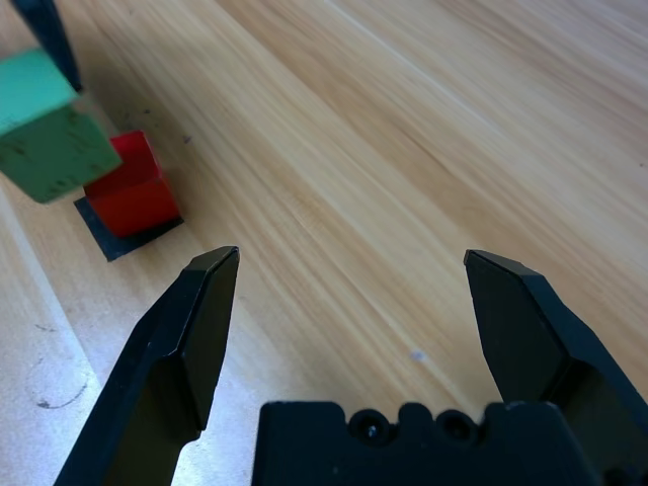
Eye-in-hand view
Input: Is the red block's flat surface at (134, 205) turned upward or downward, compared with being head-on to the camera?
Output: Down.
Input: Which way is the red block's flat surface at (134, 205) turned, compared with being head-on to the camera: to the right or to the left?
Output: Right.
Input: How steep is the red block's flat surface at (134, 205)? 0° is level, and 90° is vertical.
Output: 89 degrees.
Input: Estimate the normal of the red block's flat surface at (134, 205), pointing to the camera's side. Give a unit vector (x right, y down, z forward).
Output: x=0.51, y=0.76, z=-0.41
